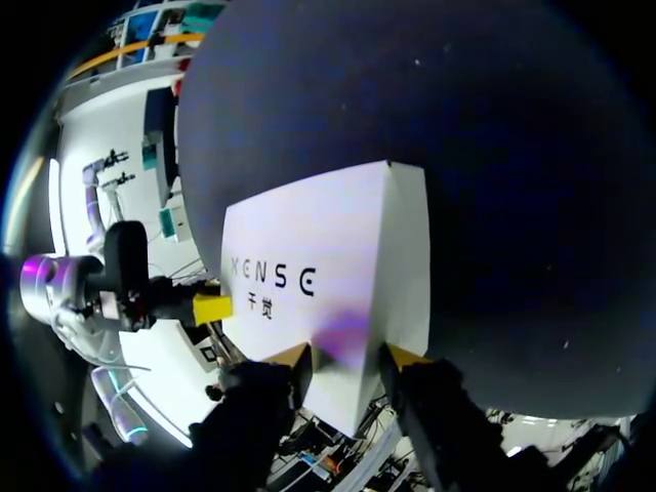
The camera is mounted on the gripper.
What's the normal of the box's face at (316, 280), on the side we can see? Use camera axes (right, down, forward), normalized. x=-0.69, y=-0.08, z=-0.72
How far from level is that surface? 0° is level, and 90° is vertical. 23°
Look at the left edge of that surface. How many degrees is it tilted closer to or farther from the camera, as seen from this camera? 47° farther
